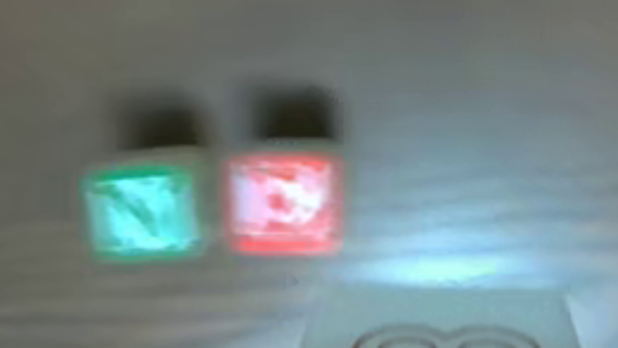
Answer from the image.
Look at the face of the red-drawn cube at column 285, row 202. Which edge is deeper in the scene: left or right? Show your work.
Normal (right, down, forward): (-0.17, 0.21, -0.96)
Result: the left edge
